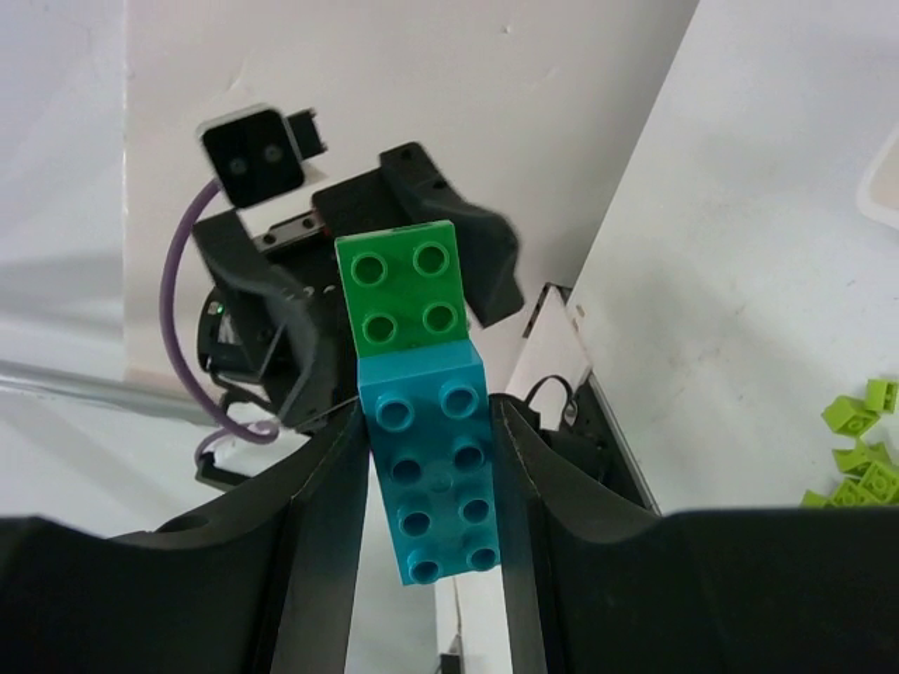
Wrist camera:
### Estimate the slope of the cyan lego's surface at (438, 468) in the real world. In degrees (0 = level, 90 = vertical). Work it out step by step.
Normal (right, down, forward): x=0.12, y=0.32, z=-0.94
Up: x=-0.96, y=-0.21, z=-0.19
Result: 90°

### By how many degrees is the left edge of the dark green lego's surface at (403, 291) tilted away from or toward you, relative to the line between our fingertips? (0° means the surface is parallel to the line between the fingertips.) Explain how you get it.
Normal (right, down, forward): x=0.10, y=0.20, z=-0.98
Line between the fingertips: x=1.00, y=-0.01, z=-0.01
Result: Toward by 6°

